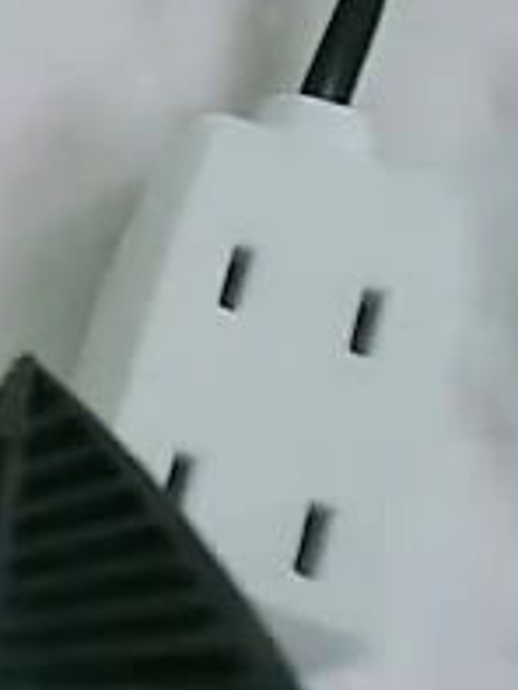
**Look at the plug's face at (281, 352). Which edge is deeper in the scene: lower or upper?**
the upper edge

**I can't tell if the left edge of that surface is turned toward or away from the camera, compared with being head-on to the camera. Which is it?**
toward the camera

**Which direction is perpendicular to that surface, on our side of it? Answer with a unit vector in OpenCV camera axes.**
[0.32, -0.29, -0.90]

